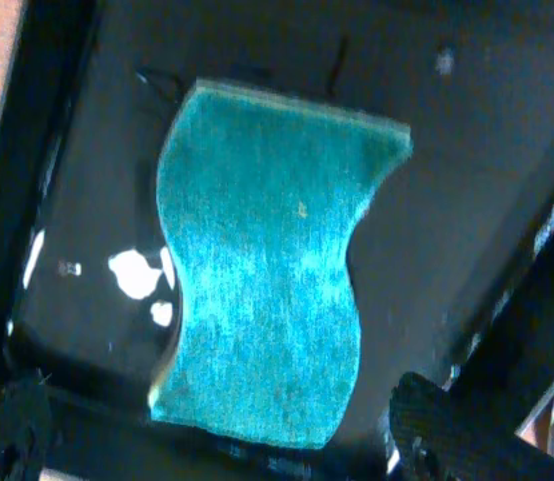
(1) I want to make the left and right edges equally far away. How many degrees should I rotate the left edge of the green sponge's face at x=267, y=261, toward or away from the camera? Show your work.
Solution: Normal (right, down, forward): (0.12, 0.30, -0.95)
Result: turn it 6 degrees away from the camera
